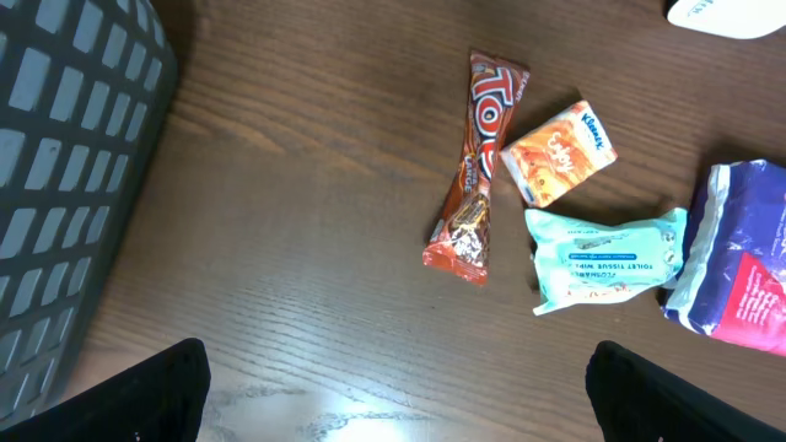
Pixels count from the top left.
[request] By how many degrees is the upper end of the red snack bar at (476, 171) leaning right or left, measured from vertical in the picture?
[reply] 13 degrees right
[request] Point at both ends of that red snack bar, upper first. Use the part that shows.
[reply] (502, 55) and (451, 277)
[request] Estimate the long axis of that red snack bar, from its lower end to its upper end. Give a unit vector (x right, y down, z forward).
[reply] [0.23, -0.97, 0.00]
